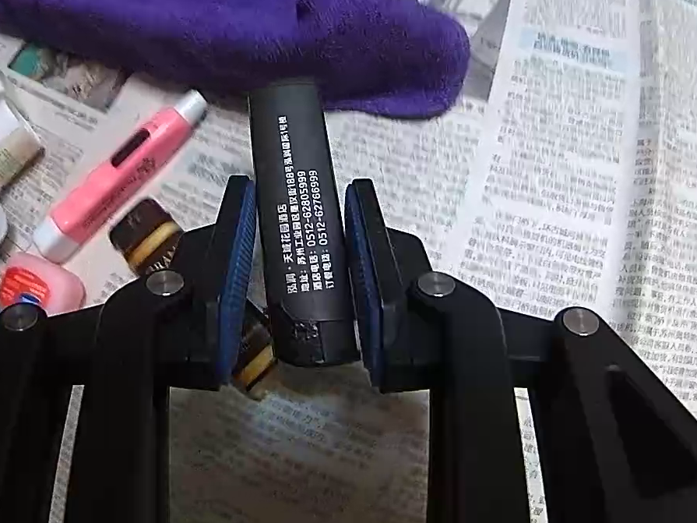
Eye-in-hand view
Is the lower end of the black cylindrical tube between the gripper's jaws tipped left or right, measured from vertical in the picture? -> Right.
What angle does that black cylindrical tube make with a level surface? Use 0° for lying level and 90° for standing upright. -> 2 degrees.
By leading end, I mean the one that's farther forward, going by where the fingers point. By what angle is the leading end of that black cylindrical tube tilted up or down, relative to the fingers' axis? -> 40 degrees up.
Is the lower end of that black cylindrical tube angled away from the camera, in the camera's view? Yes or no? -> No.
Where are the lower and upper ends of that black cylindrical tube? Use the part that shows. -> <322, 368> and <279, 81>
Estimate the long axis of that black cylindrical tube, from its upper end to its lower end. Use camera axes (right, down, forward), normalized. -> (0.18, 0.96, -0.20)
